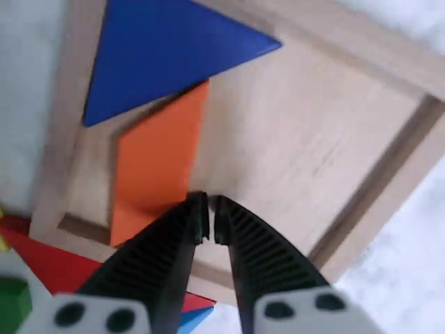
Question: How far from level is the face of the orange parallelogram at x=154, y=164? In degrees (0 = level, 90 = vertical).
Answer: 2°.

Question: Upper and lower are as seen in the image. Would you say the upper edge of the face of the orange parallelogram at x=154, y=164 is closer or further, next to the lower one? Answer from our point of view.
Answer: Closer.

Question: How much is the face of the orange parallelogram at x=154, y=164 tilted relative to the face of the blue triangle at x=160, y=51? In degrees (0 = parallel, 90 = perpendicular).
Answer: 1°.

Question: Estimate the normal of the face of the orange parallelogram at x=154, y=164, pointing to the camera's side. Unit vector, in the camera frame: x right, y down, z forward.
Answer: x=-0.03, y=0.47, z=-0.88

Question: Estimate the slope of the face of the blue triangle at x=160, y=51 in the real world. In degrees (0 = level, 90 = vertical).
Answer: 1°.

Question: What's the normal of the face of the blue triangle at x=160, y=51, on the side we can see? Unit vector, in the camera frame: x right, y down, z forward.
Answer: x=-0.03, y=0.46, z=-0.89

